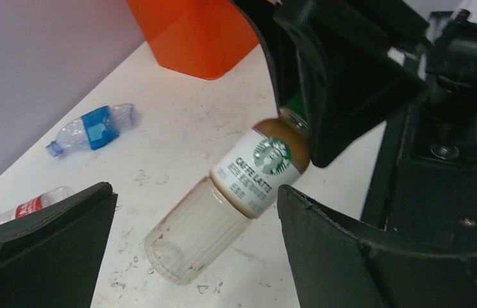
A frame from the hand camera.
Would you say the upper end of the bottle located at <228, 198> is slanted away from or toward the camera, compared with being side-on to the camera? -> toward
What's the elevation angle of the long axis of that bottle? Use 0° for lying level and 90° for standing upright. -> 24 degrees
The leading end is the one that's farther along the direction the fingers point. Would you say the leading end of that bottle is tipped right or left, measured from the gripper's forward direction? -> right
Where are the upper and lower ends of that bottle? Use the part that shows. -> <298, 128> and <157, 271>
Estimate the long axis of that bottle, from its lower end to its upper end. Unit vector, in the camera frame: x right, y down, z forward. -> (0.69, -0.72, -0.08)
